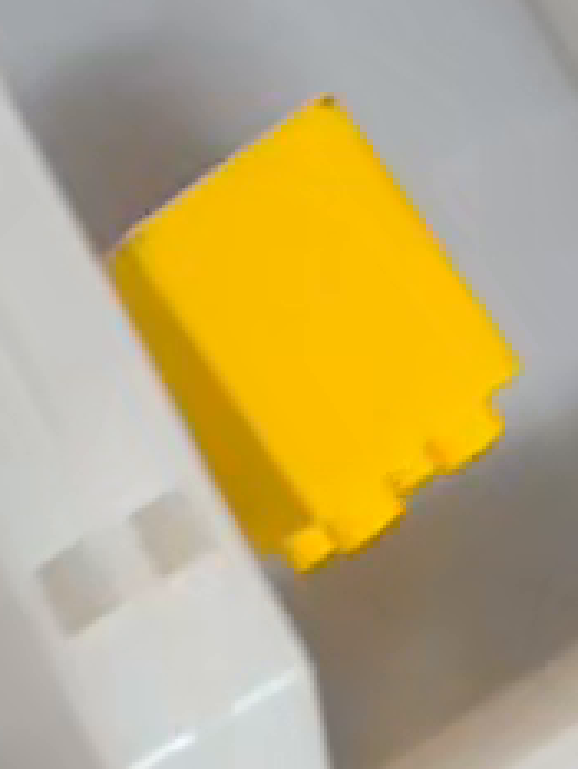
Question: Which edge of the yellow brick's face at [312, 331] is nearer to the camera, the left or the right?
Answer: The left edge

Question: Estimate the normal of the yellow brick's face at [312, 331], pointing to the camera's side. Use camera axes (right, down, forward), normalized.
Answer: x=0.28, y=-0.18, z=-0.94

